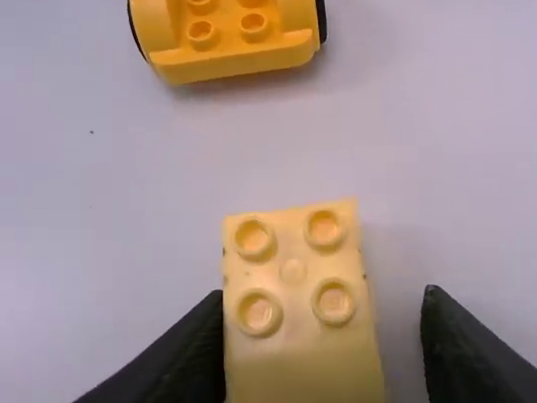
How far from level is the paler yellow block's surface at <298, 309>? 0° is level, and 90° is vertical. 4 degrees
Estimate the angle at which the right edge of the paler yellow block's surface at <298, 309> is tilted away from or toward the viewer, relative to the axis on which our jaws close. away from the viewer by 1 degree
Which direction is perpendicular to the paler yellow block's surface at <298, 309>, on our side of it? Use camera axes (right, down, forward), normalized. [-0.11, -0.35, -0.93]
